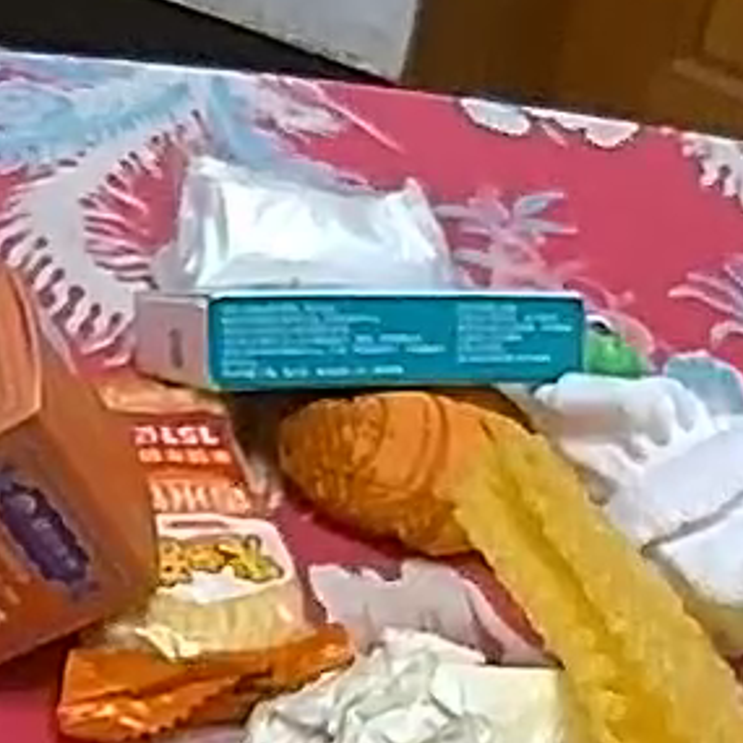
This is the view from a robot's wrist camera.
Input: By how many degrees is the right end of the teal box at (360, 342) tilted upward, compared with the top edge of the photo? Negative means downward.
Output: 1
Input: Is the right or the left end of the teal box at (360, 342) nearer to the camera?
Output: The left end
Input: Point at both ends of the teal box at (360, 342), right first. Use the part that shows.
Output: (588, 338) and (131, 348)
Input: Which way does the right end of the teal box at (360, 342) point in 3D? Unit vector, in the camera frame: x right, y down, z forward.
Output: (0.91, -0.03, 0.40)
